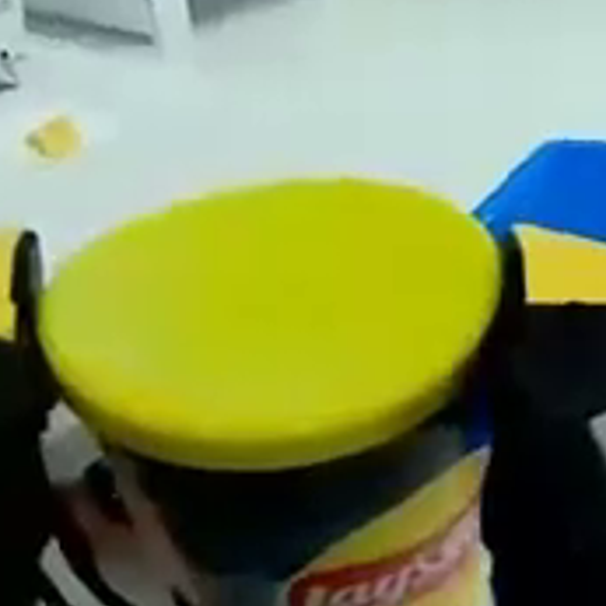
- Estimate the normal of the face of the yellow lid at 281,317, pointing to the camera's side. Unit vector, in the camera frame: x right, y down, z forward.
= (-0.05, -0.76, -0.65)
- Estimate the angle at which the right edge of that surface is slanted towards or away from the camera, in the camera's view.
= towards by 5°
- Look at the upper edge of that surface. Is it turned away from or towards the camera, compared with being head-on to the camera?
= away
